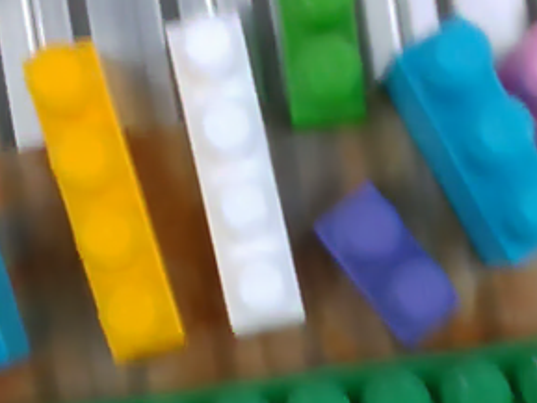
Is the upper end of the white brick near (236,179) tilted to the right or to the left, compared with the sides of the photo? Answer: to the left
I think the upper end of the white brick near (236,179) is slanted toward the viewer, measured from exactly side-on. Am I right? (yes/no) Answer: no
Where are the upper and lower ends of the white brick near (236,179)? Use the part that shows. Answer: (199,17) and (270,329)
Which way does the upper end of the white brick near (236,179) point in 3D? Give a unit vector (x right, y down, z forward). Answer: [-0.22, -0.97, 0.11]
